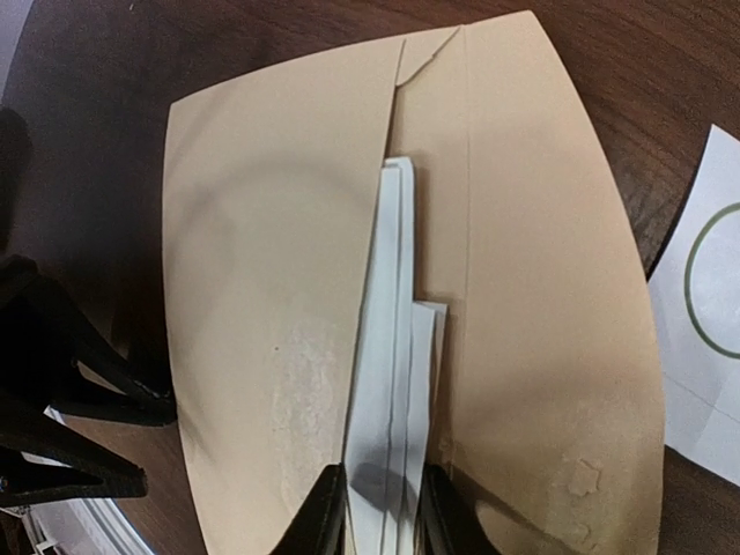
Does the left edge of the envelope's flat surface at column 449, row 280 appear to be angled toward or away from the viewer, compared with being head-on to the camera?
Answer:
away
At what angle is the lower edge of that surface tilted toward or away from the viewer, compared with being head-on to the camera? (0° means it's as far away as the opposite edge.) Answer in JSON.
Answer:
{"direction": "away", "degrees": 5}
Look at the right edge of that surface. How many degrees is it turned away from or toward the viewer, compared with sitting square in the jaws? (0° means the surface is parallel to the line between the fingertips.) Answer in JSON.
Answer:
{"direction": "toward", "degrees": 25}
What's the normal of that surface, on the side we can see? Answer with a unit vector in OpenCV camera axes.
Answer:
[-0.45, 0.07, -0.89]
